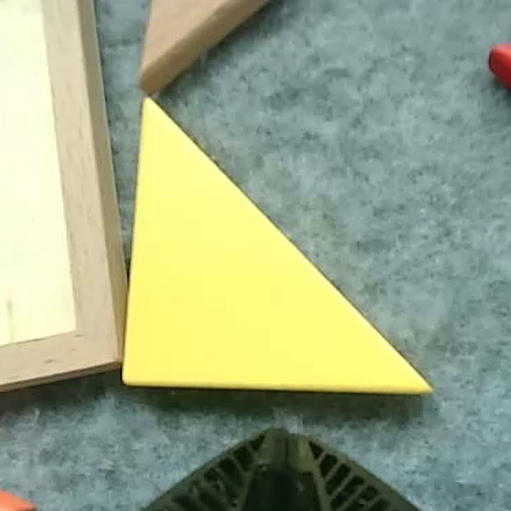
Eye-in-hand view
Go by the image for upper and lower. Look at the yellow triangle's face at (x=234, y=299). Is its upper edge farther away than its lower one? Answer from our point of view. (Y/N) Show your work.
Normal (right, down, forward): (-0.29, -0.26, -0.92)
Result: Y

